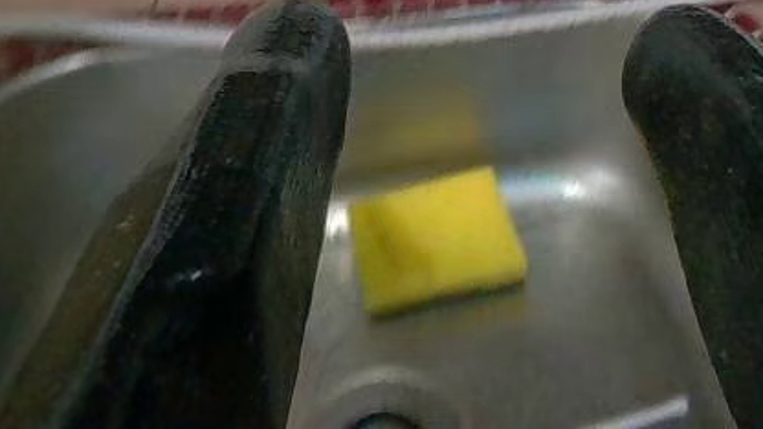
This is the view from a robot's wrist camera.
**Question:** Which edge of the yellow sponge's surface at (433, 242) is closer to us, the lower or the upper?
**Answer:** the lower edge

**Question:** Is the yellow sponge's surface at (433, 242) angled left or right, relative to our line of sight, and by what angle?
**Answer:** 0°

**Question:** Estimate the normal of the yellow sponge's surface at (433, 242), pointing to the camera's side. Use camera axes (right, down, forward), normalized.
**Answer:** x=-0.05, y=-0.46, z=-0.89

